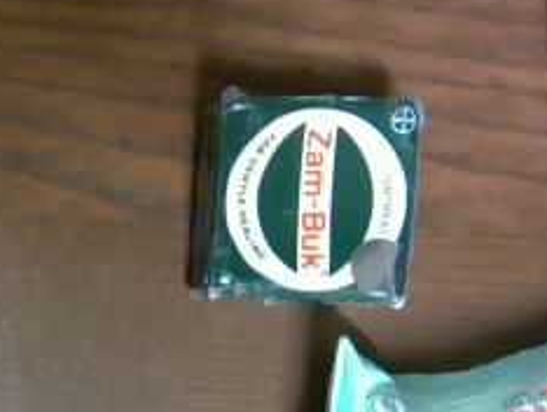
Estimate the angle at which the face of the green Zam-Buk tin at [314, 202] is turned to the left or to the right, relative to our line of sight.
right by 21 degrees
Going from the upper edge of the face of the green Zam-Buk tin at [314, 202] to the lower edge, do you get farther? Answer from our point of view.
no
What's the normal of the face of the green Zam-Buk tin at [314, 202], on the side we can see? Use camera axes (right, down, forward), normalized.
x=0.32, y=-0.14, z=-0.94
